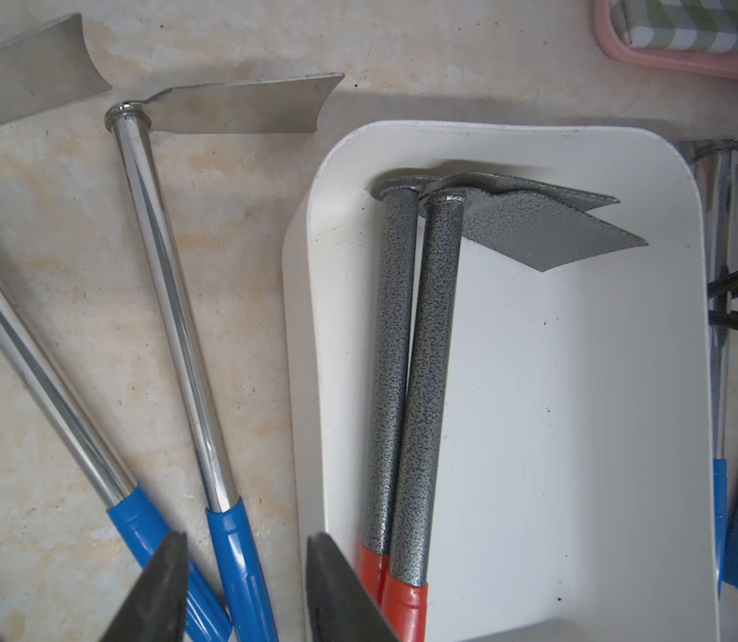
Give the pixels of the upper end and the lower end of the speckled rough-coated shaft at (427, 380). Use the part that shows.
(446, 188) and (406, 583)
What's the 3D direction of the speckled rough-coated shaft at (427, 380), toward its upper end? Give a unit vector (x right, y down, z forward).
x=0.10, y=-0.99, z=0.13
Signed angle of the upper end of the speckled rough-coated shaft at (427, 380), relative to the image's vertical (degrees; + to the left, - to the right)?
-6
